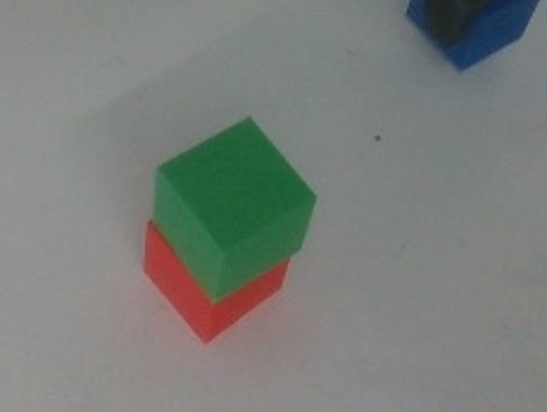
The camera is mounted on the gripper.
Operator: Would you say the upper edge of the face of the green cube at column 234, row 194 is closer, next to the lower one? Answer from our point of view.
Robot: no
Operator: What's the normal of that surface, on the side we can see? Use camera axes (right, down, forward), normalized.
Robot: [0.14, -0.45, -0.88]
